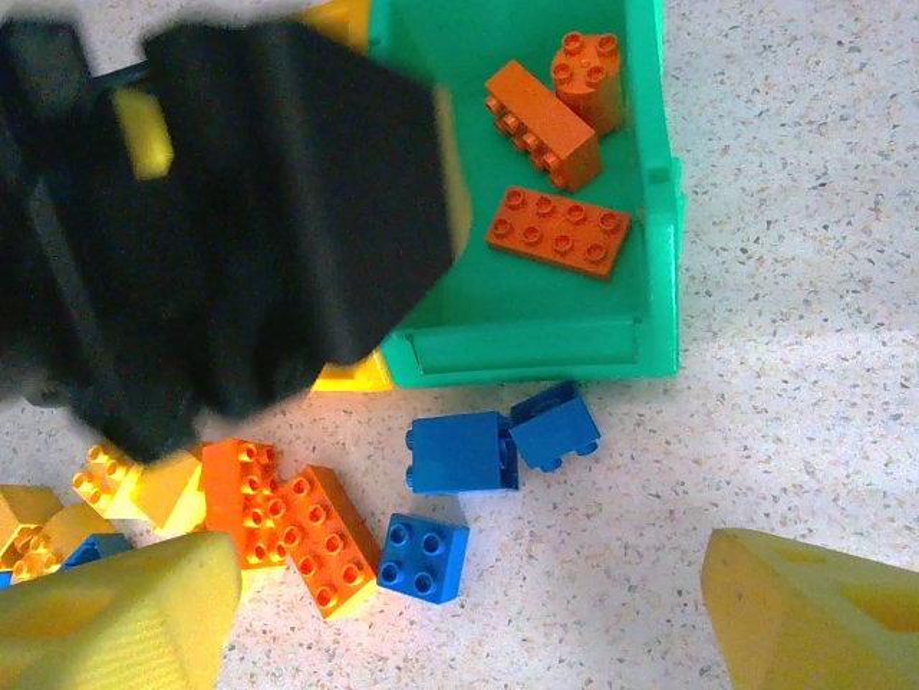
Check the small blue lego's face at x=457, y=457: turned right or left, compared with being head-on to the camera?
left
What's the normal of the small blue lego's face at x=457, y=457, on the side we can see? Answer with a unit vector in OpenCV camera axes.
x=-0.35, y=-0.25, z=-0.90
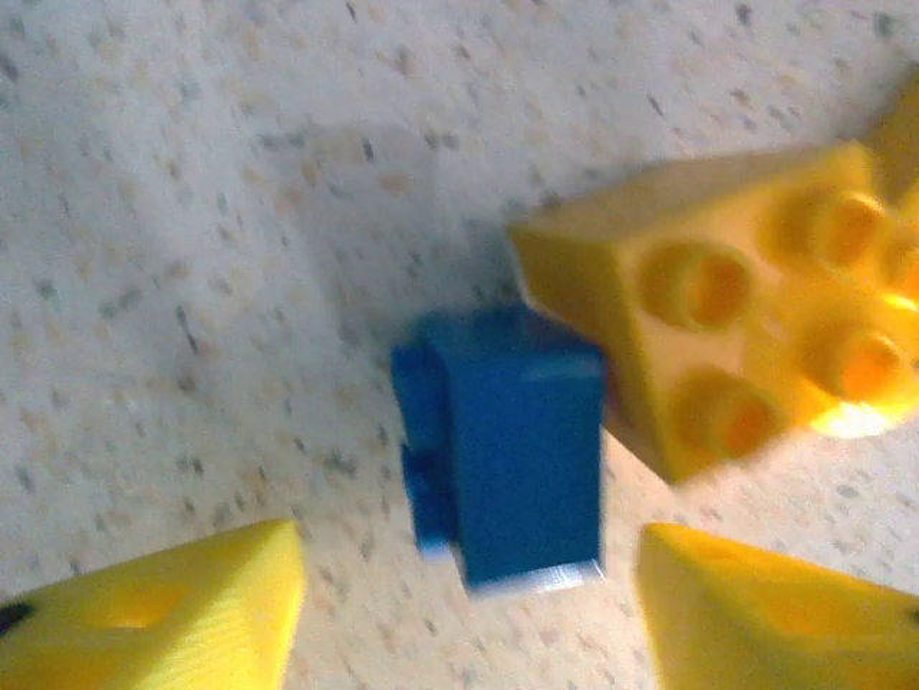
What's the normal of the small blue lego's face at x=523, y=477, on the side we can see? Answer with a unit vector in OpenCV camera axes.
x=0.16, y=0.31, z=-0.94
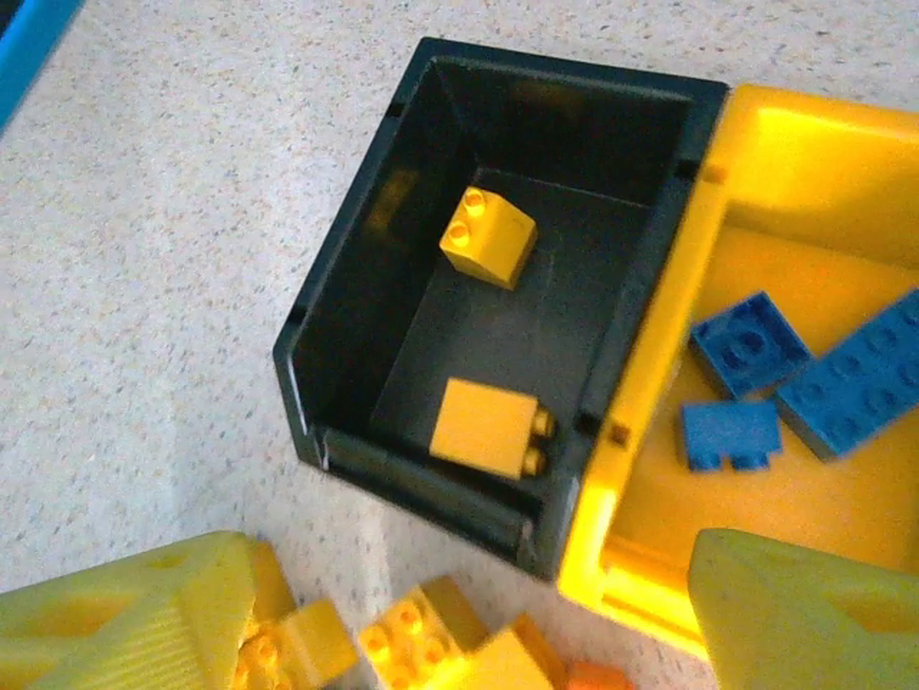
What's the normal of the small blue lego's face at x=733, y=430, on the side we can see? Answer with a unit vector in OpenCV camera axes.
x=-0.25, y=-0.23, z=-0.94
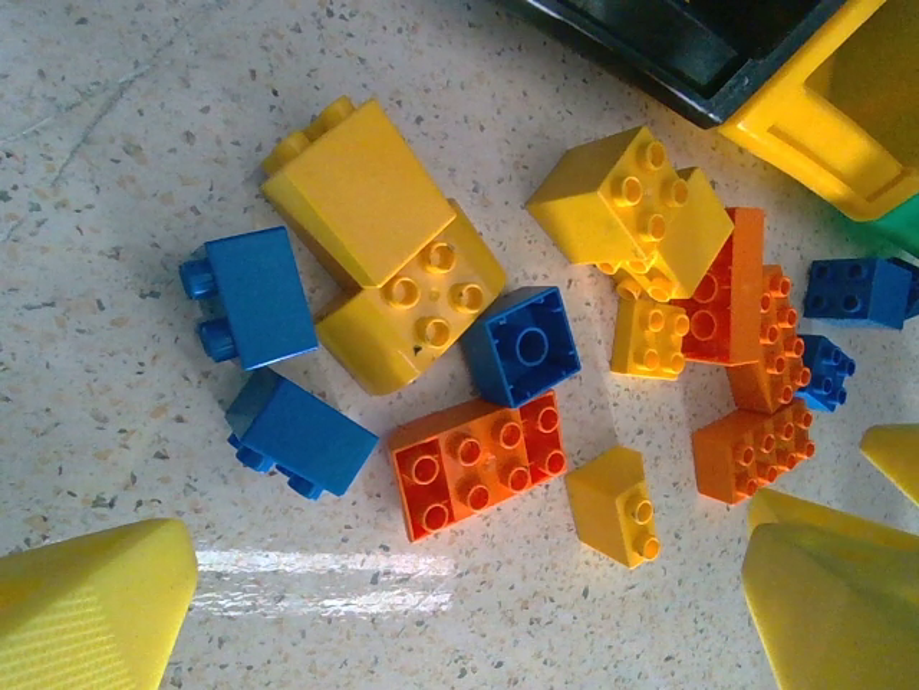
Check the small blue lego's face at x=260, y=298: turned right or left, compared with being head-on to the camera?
right
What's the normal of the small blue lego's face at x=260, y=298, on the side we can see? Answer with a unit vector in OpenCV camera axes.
x=0.48, y=0.07, z=-0.87
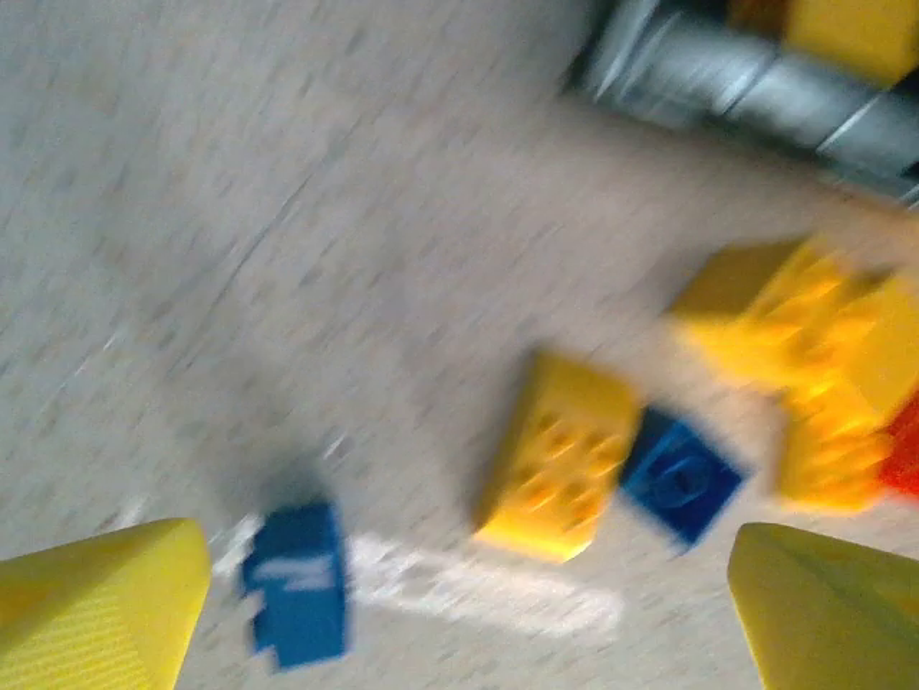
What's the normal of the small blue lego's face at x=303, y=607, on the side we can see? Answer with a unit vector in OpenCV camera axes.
x=0.16, y=0.10, z=-0.98
